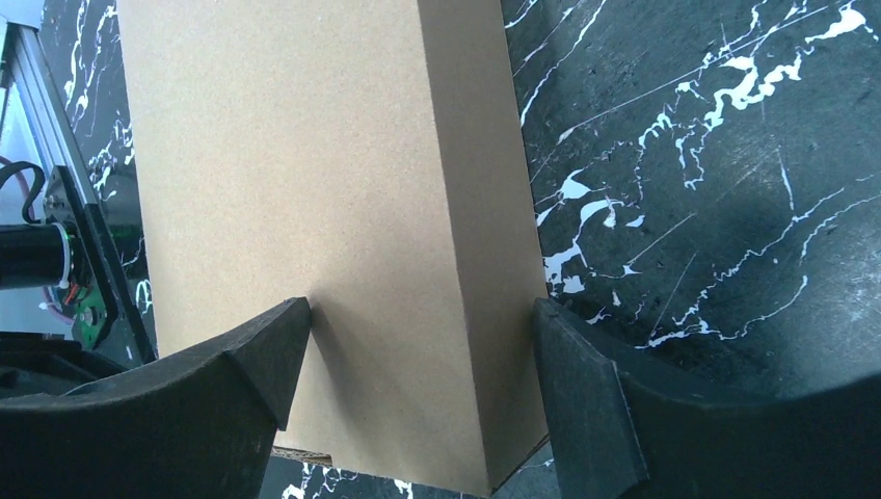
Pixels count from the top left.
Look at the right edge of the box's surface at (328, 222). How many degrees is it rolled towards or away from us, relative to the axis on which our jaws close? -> towards by 34 deg
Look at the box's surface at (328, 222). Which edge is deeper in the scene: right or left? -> left
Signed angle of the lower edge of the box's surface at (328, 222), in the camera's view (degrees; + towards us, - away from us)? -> -2
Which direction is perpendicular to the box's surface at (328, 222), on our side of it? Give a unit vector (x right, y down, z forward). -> x=-0.54, y=0.07, z=-0.84
